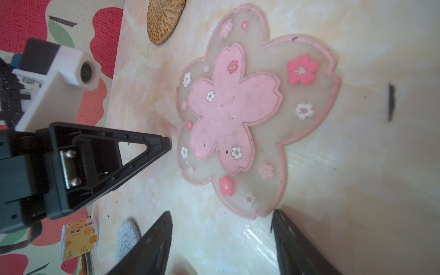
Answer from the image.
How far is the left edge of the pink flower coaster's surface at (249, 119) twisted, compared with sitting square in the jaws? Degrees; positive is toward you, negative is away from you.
-41
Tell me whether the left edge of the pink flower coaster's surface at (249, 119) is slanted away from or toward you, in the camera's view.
away from me
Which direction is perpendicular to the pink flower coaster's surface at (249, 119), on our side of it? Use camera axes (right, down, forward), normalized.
x=-0.67, y=-0.06, z=-0.74
